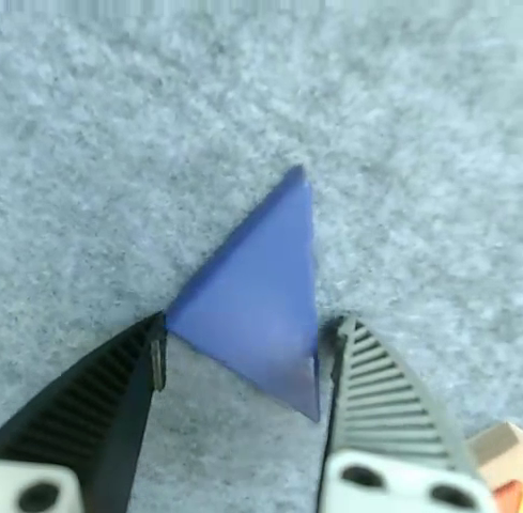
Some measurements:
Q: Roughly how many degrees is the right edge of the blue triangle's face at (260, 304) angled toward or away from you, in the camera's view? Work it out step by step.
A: Normal (right, down, forward): (0.03, 0.44, -0.90)
Result: 2° away from me
